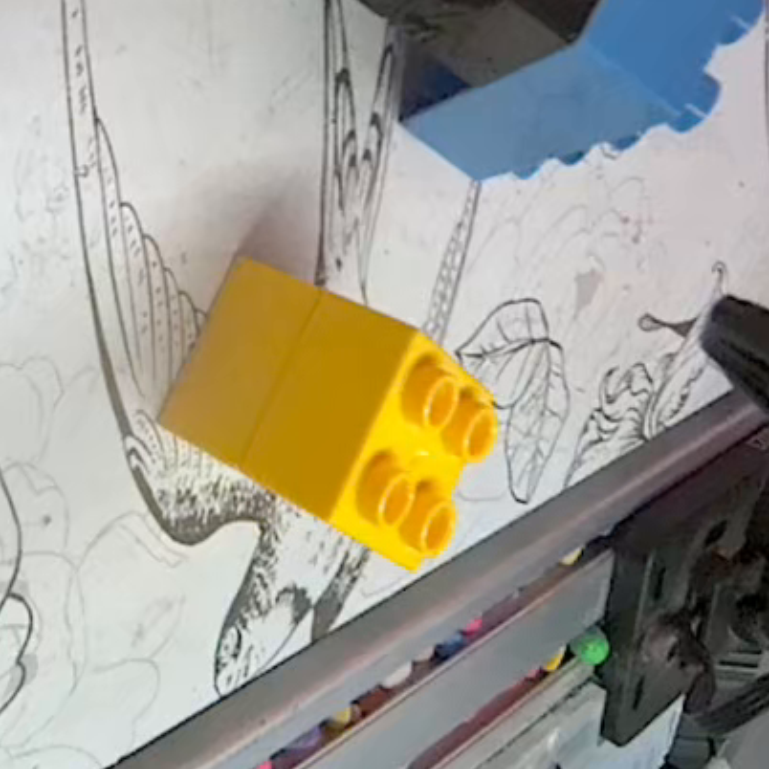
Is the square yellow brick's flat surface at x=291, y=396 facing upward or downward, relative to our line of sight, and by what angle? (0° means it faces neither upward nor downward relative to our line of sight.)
14° upward
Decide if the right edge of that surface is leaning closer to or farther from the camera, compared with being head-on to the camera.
closer to the camera
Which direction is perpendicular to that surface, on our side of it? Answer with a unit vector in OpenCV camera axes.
x=-0.46, y=-0.21, z=-0.86
